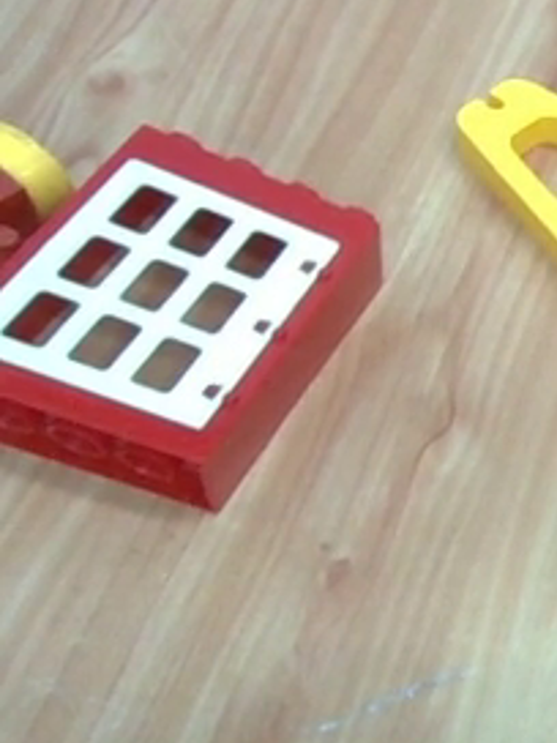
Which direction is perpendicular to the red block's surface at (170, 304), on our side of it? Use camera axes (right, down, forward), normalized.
(-0.07, -0.53, -0.85)

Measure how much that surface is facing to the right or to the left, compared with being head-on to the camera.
Left by 7 deg

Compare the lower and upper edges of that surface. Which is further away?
Upper

